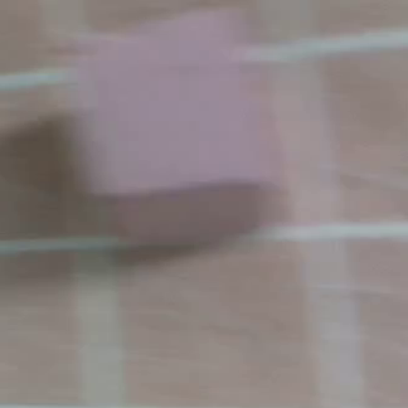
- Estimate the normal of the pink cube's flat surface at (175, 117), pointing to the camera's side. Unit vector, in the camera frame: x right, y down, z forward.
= (-0.03, -0.32, -0.95)
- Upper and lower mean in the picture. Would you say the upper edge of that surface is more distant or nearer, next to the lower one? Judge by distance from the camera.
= More distant.
